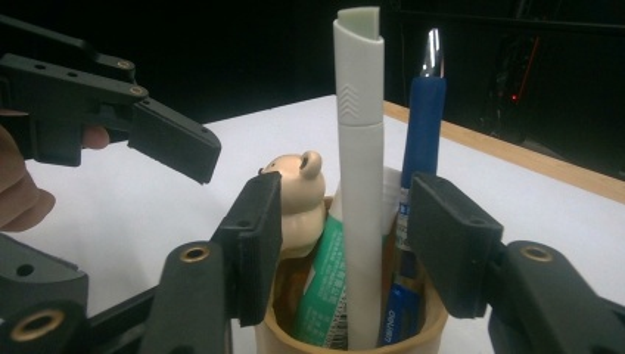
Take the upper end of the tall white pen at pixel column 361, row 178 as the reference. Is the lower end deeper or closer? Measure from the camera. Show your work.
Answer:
Ends: lower column 364, row 349; upper column 357, row 7
Axis, upper to lower (right, down, forward): [0.08, 0.91, 0.41]
Result: Deeper.
